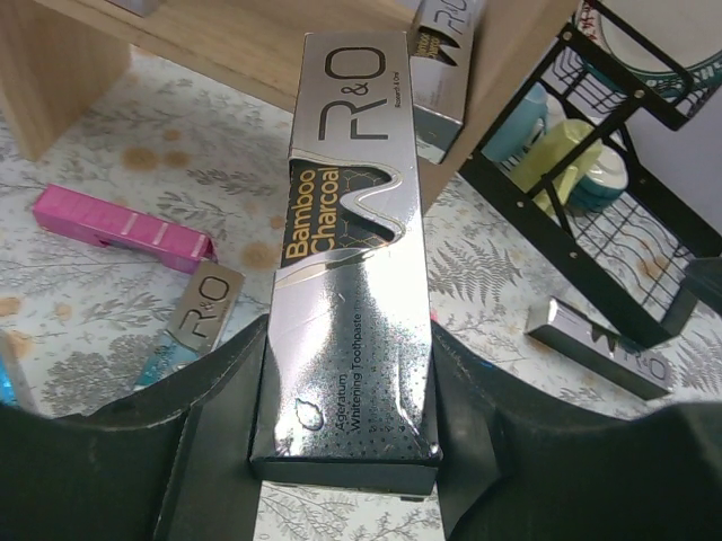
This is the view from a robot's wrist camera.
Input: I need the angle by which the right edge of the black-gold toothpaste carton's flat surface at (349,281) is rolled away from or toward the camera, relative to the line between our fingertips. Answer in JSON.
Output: {"direction": "toward", "degrees": 4}
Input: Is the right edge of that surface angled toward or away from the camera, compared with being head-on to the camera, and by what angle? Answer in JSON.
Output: {"direction": "toward", "degrees": 5}
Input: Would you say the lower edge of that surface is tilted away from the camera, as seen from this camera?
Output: no
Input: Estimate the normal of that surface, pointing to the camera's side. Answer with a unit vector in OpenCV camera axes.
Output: x=-0.06, y=-0.53, z=-0.85
